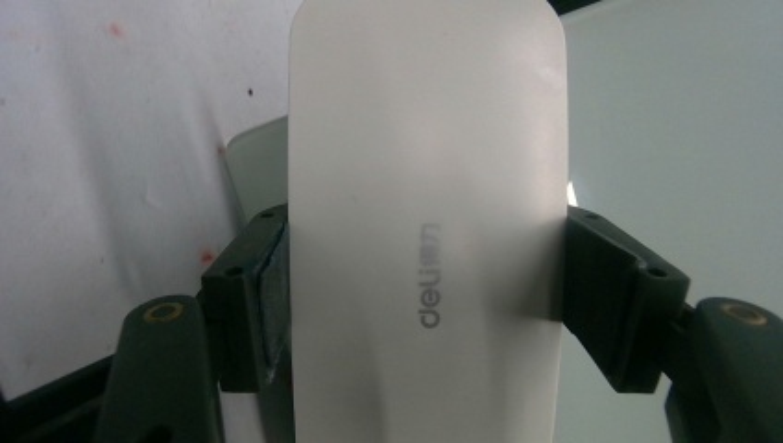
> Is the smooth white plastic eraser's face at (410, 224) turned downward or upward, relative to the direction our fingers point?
Upward
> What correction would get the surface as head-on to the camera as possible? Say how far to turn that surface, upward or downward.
Turn it 5° upward
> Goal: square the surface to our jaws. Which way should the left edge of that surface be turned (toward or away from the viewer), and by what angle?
Turn it 2° away from the viewer
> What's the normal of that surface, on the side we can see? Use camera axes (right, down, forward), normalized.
[0.03, 0.07, -1.00]
